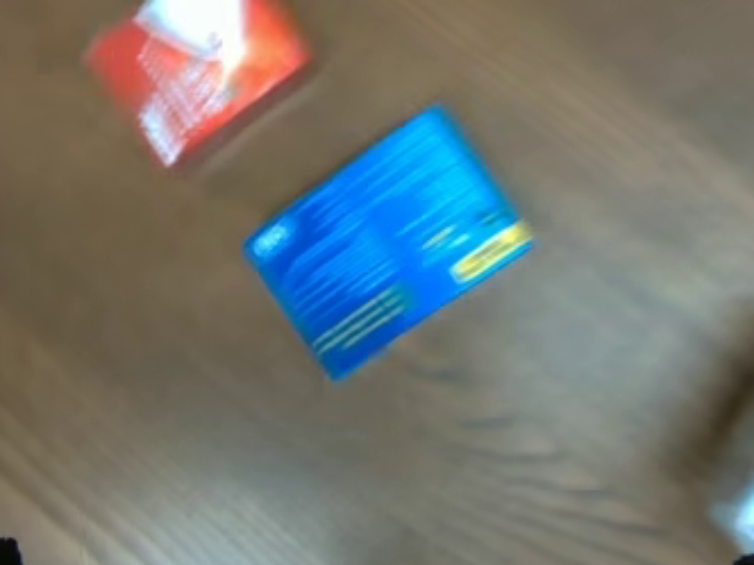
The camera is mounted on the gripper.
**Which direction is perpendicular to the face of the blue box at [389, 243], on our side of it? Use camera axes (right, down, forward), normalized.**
[-0.09, -0.02, -1.00]

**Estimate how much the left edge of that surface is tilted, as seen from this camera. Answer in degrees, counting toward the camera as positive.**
-4

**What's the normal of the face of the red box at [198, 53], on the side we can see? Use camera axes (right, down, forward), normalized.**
[-0.05, -0.01, -1.00]

